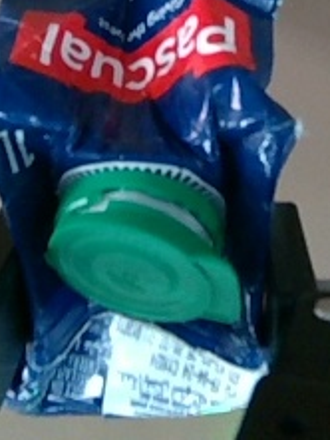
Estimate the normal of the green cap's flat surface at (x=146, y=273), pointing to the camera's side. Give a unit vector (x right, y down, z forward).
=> (-0.17, 0.77, -0.61)
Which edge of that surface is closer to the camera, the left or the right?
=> Right.
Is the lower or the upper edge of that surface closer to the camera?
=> Upper.
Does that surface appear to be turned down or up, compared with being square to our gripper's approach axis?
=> Down.
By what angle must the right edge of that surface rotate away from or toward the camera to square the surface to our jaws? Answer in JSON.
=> {"turn": "away", "degrees": 9}
